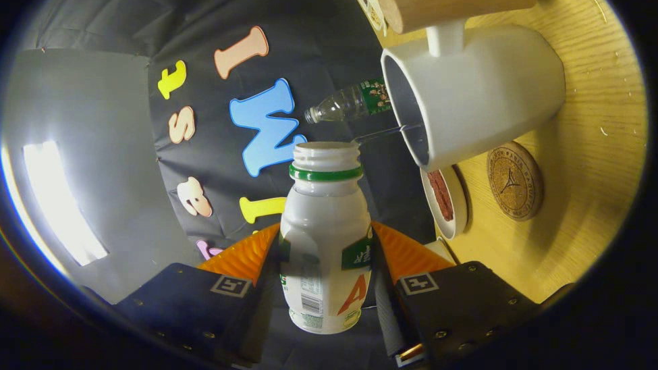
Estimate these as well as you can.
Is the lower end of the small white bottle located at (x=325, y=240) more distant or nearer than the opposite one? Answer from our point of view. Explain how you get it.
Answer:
Ends: lower (x=324, y=333); upper (x=327, y=142)
Axis, upper to lower (right, down, forward): [-0.02, 0.98, 0.19]
Result: More distant
